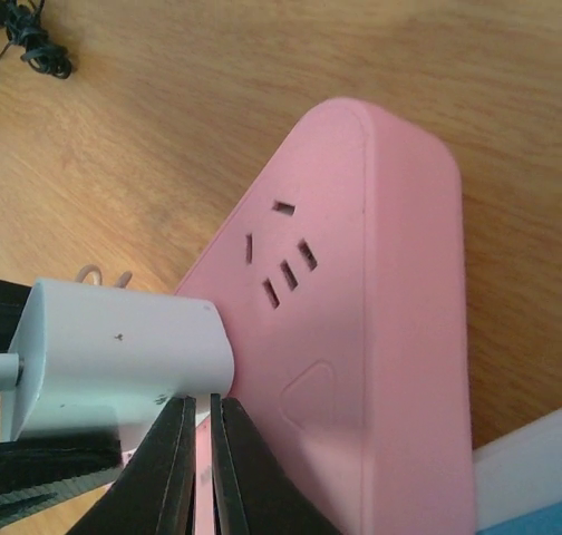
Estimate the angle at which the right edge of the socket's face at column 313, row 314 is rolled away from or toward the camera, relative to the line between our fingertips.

toward by 55°

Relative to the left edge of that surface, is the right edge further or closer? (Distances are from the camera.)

closer

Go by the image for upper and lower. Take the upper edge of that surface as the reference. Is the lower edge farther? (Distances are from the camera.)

no

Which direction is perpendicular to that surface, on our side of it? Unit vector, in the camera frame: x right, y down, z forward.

x=-0.72, y=-0.18, z=-0.67

